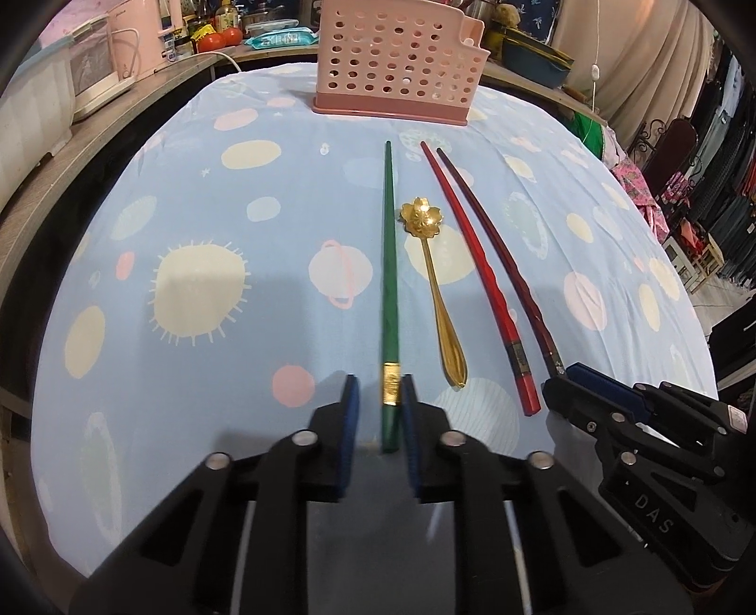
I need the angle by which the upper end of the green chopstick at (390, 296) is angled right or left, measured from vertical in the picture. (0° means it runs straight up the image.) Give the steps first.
Ends: upper (387, 141); lower (390, 452)
Result: 0 degrees
